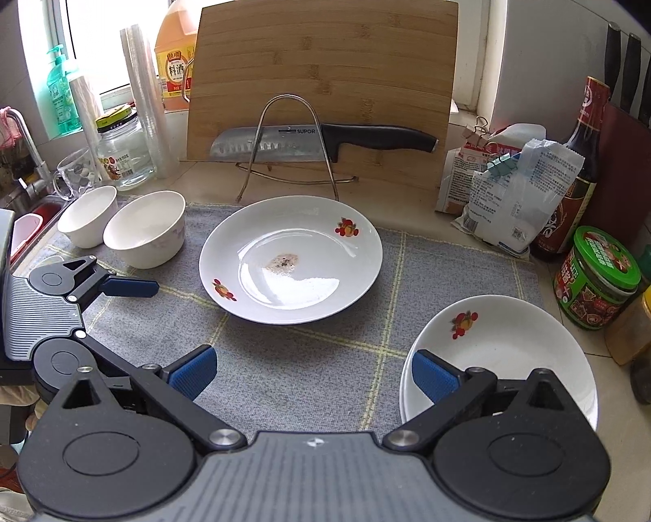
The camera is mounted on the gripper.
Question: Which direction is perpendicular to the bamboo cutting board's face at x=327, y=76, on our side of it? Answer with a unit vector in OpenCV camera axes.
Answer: (-0.27, 0.35, -0.90)

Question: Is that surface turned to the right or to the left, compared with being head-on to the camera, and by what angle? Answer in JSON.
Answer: {"direction": "left", "degrees": 15}

